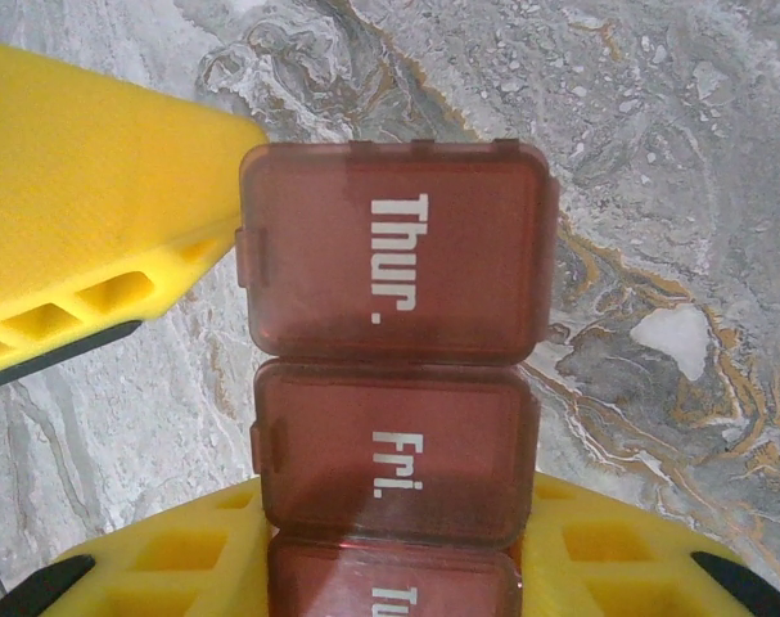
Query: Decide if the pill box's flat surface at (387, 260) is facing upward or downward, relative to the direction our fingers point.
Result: Upward.
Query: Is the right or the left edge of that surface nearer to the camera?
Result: The right edge.
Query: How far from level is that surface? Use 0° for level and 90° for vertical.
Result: 24°.
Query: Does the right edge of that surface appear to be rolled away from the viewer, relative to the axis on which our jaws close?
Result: Nope.
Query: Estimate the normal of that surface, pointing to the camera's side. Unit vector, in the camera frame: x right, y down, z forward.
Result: x=-0.14, y=0.23, z=-0.96
